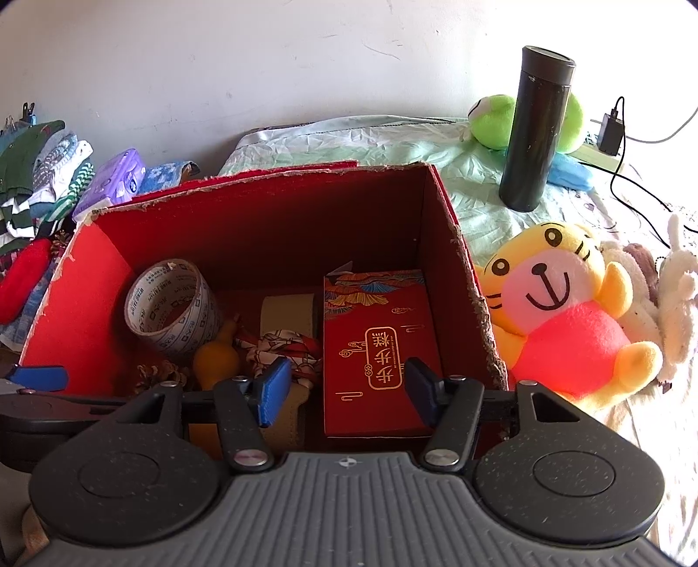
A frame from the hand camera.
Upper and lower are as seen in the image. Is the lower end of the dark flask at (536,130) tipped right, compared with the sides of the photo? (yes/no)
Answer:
no
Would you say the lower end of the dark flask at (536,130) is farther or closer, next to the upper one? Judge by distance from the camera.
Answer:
farther
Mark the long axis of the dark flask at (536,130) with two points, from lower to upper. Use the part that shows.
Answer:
(515,211) and (549,49)
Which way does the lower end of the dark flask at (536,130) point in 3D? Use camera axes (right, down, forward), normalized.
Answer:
(0.11, 0.60, 0.79)
